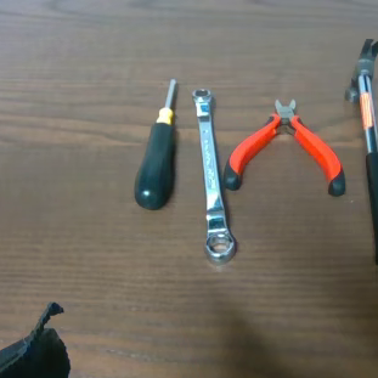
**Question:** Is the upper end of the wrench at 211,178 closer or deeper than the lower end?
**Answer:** deeper

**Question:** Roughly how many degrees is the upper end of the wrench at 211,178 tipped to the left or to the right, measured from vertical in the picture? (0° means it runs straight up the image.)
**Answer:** 7° left

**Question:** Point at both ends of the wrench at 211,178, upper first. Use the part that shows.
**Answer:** 201,89 and 221,263

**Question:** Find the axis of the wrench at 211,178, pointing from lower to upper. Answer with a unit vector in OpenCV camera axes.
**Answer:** [-0.04, -0.73, 0.68]

